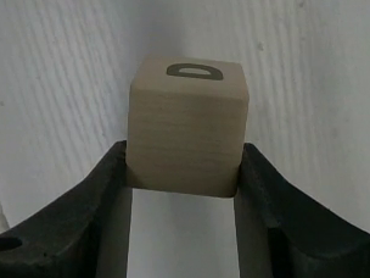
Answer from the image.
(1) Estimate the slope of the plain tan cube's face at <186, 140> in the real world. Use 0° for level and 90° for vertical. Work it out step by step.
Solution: Normal (right, down, forward): (-0.04, 0.39, -0.92)
Up: (0.05, 0.32, -0.95)
Result: 7 degrees
